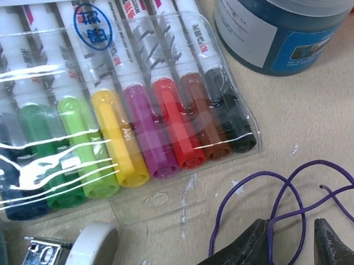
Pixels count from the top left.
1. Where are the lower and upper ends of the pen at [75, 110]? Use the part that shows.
[107, 196] and [34, 4]
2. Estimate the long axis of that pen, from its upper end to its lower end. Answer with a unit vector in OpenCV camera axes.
(0.31, 0.89, -0.34)
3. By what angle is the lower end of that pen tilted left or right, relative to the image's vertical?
right by 21°
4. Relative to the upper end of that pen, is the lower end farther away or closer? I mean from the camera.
closer
